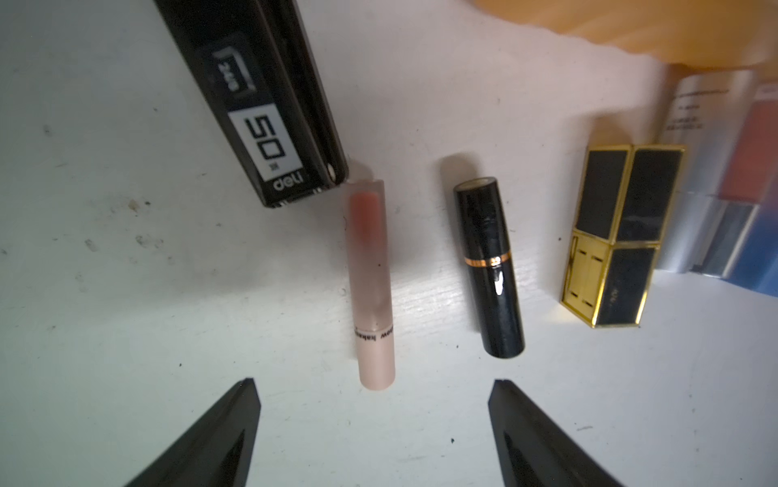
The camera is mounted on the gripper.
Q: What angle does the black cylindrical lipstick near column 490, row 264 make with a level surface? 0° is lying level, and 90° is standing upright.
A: 0°
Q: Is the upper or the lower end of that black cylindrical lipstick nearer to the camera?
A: The upper end
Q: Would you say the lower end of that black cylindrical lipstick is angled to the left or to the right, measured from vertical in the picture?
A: Right
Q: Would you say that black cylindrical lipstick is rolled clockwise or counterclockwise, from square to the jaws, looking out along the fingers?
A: CCW
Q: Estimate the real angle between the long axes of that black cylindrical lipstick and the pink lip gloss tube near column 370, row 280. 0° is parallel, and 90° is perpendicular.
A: 13°
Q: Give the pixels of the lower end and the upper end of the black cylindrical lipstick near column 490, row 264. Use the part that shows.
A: column 506, row 358 and column 475, row 178
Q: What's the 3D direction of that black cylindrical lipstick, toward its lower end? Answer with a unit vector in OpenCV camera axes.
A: [0.28, 0.91, 0.31]
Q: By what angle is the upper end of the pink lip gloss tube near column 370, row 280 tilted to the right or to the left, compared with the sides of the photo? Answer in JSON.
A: {"direction": "left", "degrees": 4}
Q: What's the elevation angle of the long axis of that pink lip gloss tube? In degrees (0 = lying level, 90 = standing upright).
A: 2°
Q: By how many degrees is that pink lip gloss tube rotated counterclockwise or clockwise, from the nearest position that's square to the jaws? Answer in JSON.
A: {"direction": "CCW", "degrees": 3}
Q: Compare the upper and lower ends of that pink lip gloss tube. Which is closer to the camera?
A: The upper end
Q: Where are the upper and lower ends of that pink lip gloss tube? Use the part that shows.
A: column 362, row 180 and column 378, row 390
